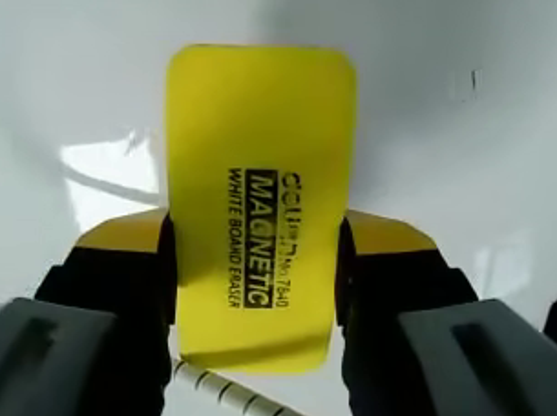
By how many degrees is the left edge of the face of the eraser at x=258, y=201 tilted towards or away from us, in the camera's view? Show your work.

Normal (right, down, forward): (0.07, 0.32, -0.94)
Result: Towards by 1 degree

